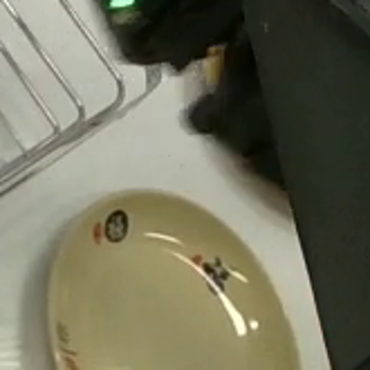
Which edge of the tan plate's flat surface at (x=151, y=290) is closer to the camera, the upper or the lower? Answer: the lower edge
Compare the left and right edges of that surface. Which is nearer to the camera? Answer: the left edge
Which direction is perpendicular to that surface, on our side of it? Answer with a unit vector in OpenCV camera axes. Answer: (0.55, -0.40, -0.74)
